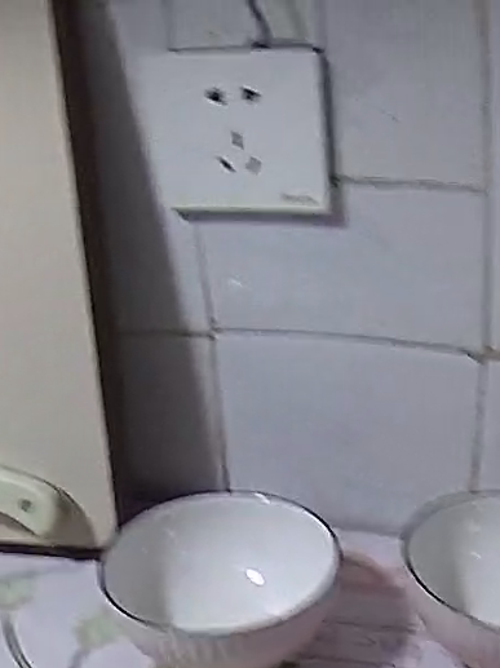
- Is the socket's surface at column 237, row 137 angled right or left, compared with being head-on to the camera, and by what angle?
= 17 degrees left.
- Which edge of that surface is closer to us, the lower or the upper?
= Upper.
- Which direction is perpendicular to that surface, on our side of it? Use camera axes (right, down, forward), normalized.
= (-0.29, 0.37, -0.88)
